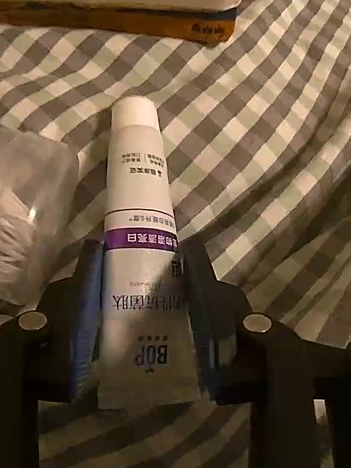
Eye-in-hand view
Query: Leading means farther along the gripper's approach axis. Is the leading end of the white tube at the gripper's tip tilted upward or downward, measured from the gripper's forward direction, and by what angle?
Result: Upward by 35 degrees
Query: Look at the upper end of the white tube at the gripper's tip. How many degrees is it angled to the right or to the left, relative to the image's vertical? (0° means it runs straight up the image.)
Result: To the left by 4 degrees
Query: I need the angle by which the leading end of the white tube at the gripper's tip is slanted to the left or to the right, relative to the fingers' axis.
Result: To the left by 5 degrees
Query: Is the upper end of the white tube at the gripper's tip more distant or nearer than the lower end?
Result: More distant
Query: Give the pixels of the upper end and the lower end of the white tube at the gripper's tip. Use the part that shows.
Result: 131,97 and 152,407
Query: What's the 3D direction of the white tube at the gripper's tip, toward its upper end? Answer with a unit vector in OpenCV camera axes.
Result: (-0.11, -0.88, 0.46)
